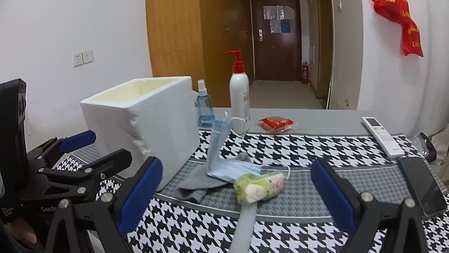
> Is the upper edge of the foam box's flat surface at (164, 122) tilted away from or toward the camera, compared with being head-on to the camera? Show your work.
Normal (right, down, forward): [0.94, 0.08, -0.34]
Result: toward
